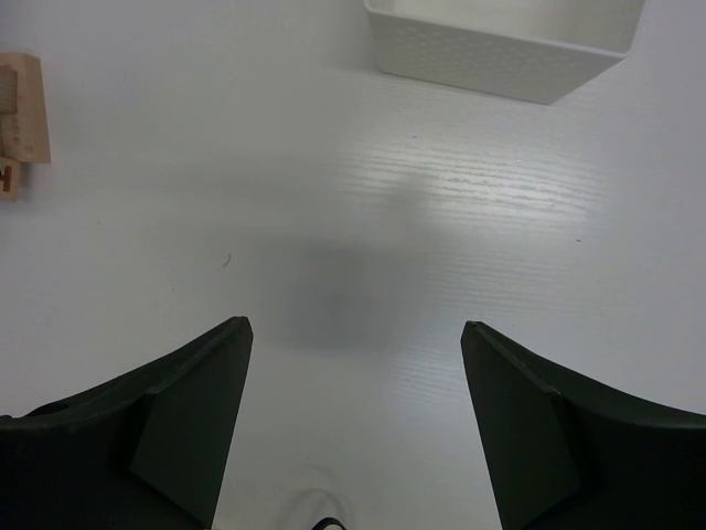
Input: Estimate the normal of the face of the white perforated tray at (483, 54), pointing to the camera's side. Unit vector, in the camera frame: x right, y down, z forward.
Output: [-0.19, 0.97, 0.17]
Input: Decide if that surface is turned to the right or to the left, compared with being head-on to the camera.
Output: To the left
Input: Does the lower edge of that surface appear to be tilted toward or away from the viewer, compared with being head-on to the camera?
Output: Away from the viewer
